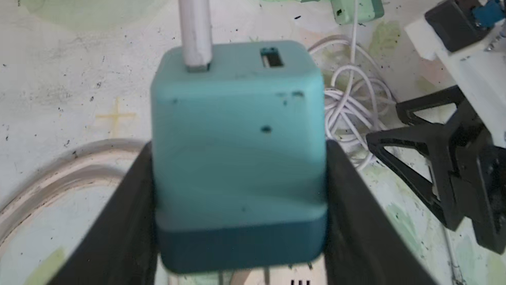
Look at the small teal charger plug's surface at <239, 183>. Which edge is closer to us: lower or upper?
the upper edge
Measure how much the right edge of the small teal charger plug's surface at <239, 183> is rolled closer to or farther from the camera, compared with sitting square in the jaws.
farther from the camera by 1°
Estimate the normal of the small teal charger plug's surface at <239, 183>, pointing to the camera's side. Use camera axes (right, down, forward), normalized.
x=0.05, y=0.53, z=-0.85
